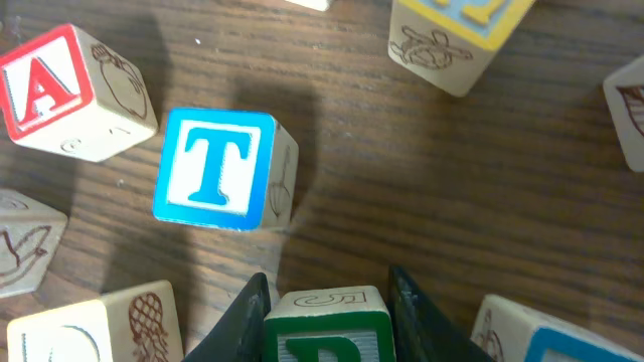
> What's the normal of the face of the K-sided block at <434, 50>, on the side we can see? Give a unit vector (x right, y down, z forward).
x=-0.58, y=0.81, z=-0.02
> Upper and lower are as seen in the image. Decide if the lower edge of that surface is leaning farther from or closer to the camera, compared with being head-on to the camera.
Farther.
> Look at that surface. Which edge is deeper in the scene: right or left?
Left.
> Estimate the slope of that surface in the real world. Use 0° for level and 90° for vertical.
90 degrees.
